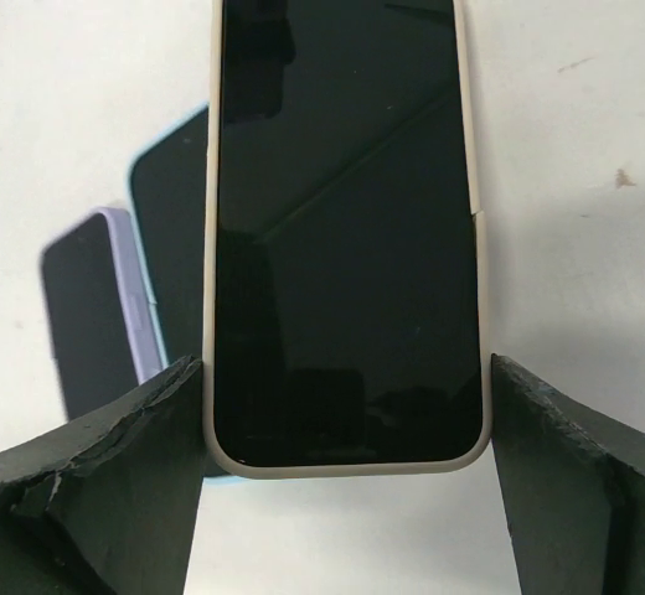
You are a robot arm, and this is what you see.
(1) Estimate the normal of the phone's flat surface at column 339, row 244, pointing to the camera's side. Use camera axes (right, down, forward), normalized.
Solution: [-0.07, -0.20, -0.98]
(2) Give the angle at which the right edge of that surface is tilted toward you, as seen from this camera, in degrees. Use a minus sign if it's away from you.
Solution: 2
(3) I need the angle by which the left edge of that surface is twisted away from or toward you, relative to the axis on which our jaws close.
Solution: 0°
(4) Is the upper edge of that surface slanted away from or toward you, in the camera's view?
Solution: away from me
